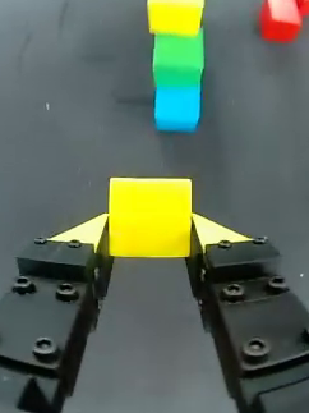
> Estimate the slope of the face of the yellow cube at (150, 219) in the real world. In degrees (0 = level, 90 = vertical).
6 degrees.
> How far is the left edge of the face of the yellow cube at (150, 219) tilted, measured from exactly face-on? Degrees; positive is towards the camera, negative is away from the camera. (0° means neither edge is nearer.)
2
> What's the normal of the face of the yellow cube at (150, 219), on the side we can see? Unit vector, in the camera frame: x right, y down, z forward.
[0.05, -0.02, -1.00]
